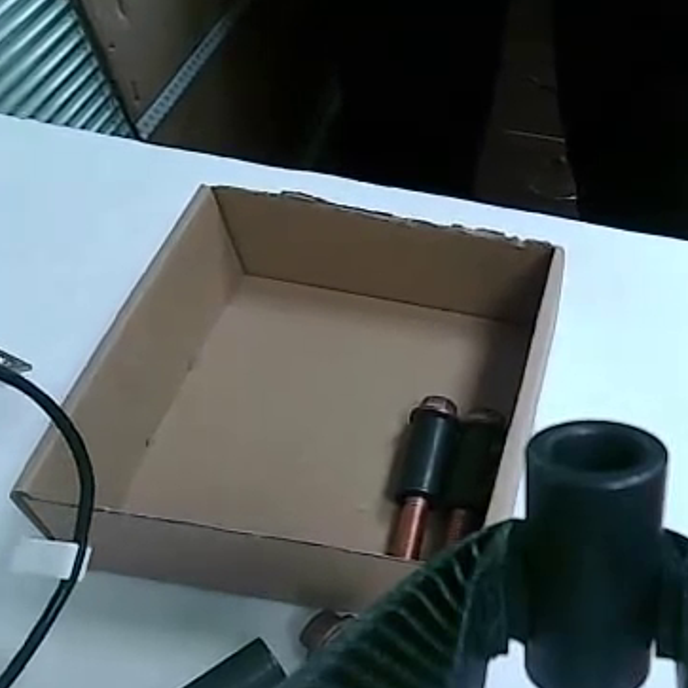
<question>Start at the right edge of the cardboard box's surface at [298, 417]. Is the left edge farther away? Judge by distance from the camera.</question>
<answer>Yes.</answer>
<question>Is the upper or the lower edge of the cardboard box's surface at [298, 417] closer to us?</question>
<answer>Lower.</answer>
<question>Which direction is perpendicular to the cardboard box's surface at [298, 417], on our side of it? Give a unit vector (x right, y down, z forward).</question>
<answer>[-0.13, -0.64, -0.75]</answer>
